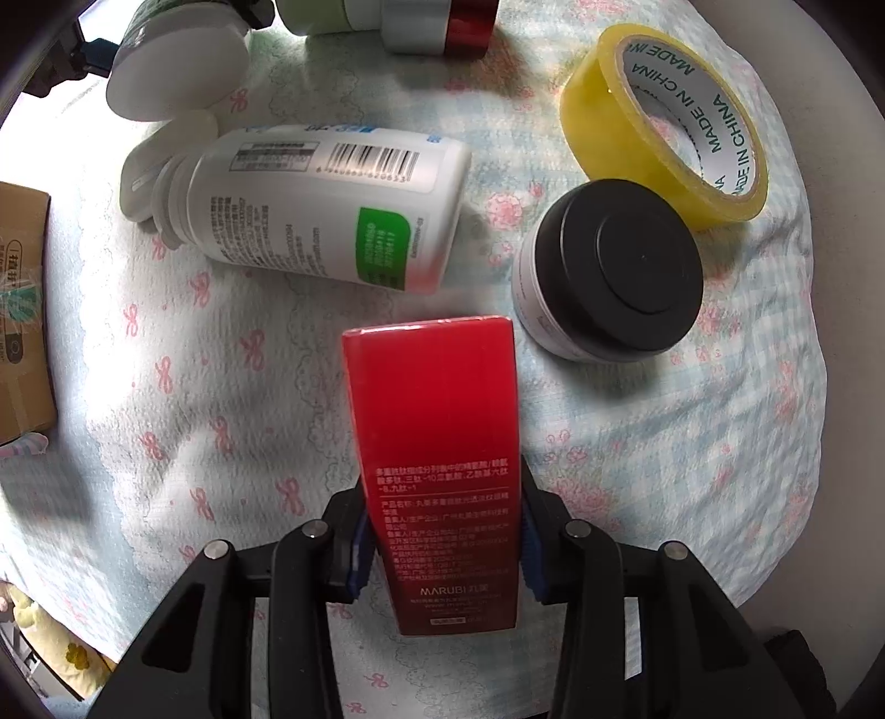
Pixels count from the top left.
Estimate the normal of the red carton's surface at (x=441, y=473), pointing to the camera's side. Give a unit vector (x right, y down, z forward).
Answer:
x=0.00, y=0.10, z=-1.00
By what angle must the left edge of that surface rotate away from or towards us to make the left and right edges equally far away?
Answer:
0 degrees
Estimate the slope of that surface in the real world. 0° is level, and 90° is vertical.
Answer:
3 degrees
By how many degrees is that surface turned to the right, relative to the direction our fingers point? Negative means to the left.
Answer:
0
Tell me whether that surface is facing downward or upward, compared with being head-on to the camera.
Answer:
Down
